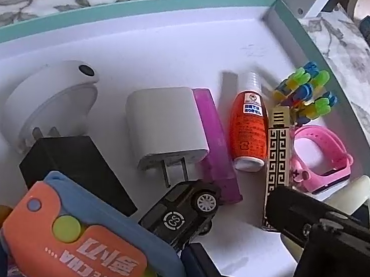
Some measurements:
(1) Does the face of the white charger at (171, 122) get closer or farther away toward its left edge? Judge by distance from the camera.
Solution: closer
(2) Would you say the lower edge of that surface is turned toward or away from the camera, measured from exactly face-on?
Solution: toward
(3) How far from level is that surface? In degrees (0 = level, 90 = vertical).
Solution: 1°
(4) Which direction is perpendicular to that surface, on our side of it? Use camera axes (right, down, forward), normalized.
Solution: [0.32, -0.40, -0.86]
